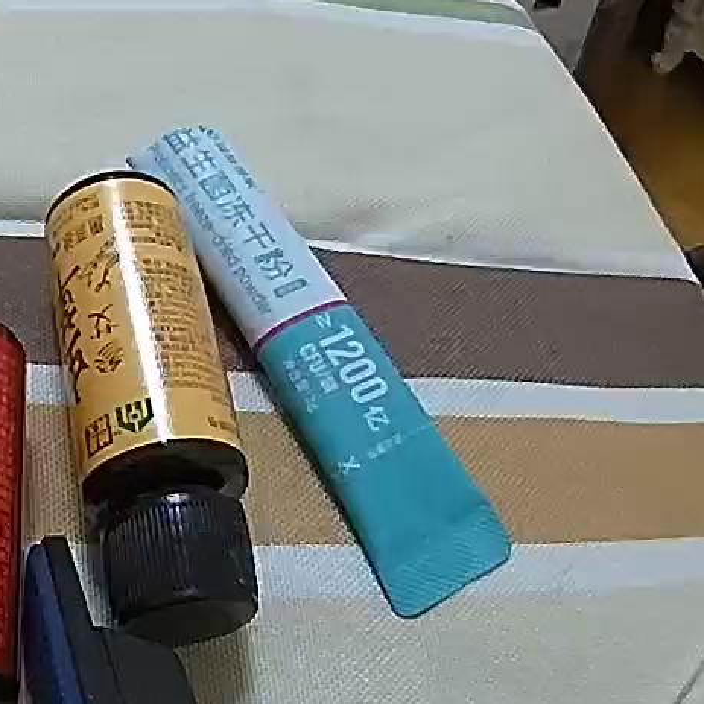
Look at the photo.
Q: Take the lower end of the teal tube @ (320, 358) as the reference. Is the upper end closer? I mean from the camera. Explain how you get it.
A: Ends: upper (166, 130); lower (458, 595)
Axis, lower to upper (right, down, forward): x=-0.53, y=-0.79, z=0.30
Result: no
